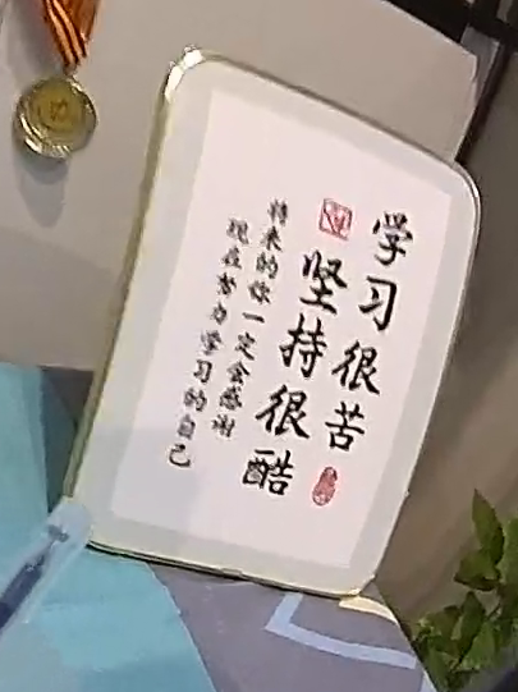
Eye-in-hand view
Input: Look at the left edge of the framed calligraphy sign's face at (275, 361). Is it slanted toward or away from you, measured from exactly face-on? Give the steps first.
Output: Normal (right, down, forward): [0.43, 0.13, -0.90]
Result: toward me
